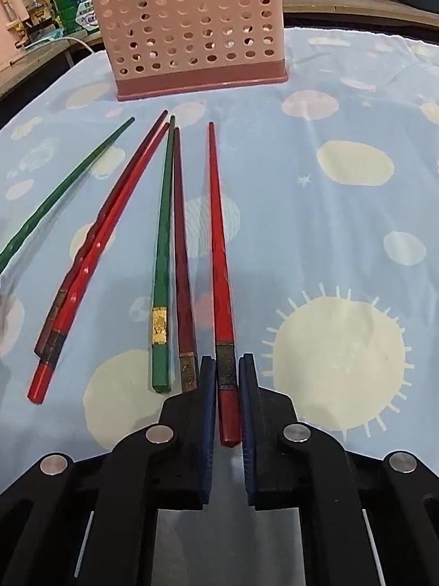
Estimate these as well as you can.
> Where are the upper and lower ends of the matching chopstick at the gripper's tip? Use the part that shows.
211,122 and 232,446
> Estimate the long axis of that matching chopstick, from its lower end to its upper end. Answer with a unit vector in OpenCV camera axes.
[-0.05, -0.76, 0.65]
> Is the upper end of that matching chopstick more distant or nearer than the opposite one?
More distant.
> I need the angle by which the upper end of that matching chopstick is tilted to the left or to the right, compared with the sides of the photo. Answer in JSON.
{"direction": "left", "degrees": 4}
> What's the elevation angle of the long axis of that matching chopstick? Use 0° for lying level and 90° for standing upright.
8 degrees.
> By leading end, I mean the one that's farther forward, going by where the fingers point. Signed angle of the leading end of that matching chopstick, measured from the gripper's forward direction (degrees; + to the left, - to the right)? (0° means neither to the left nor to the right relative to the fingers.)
4
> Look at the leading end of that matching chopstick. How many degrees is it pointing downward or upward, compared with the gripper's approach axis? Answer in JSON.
{"direction": "up", "degrees": 33}
